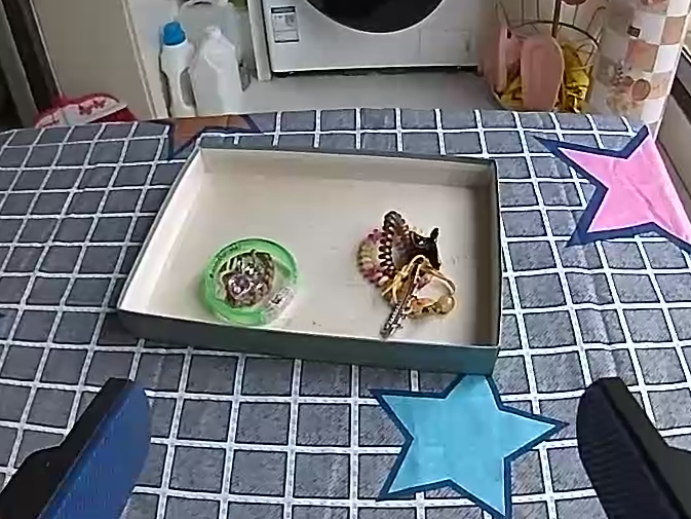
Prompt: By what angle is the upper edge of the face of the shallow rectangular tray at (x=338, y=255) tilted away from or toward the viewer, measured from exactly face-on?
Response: 43 degrees away

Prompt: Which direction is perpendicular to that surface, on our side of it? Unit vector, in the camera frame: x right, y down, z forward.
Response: x=-0.06, y=-0.67, z=-0.74

